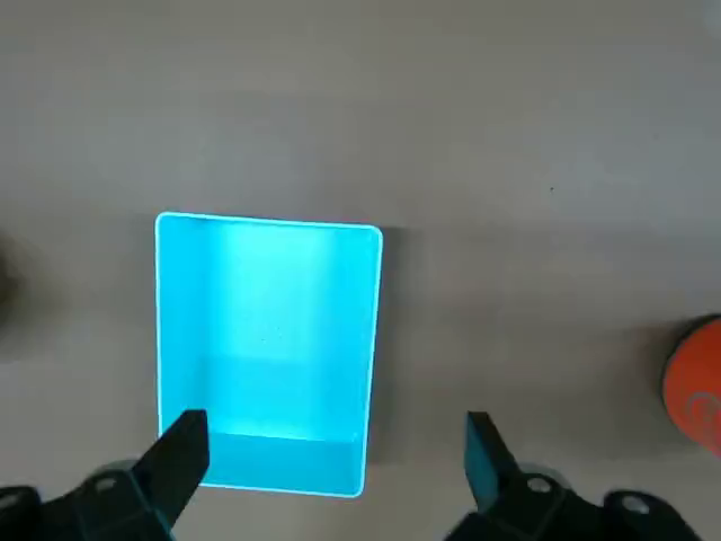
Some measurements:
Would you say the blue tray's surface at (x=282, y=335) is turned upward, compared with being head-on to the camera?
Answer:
No.
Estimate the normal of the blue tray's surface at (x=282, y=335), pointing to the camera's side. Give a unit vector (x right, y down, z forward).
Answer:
(-0.02, 0.17, -0.98)
